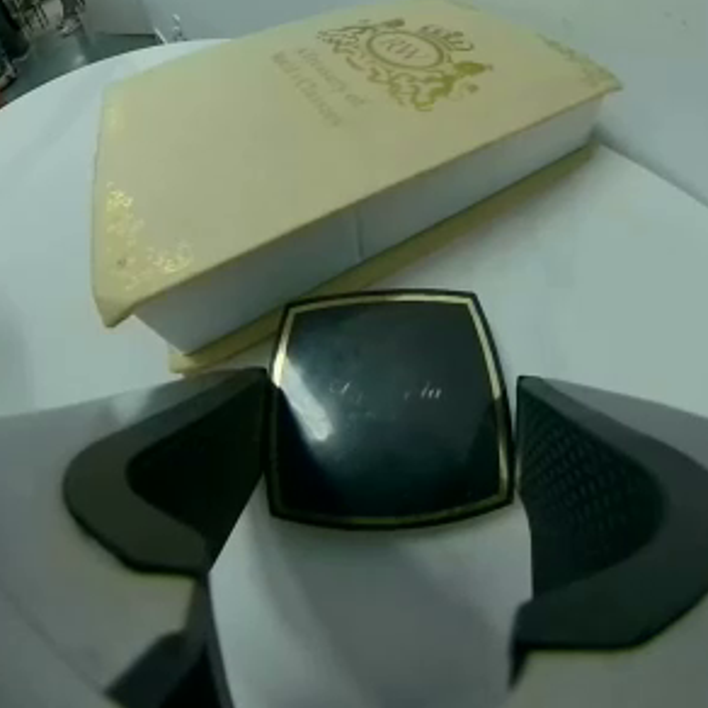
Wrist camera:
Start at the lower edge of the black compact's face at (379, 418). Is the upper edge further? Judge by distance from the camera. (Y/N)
Y

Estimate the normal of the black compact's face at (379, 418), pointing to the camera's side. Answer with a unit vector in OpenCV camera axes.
(-0.10, -0.32, -0.94)

